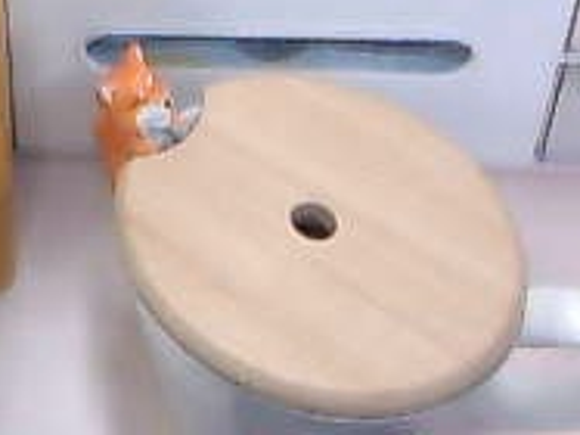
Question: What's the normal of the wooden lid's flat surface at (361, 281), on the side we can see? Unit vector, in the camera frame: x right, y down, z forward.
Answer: [0.06, -0.55, -0.83]

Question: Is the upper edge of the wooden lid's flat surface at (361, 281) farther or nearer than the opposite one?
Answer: farther

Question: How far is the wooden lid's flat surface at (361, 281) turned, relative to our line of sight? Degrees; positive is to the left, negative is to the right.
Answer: -6

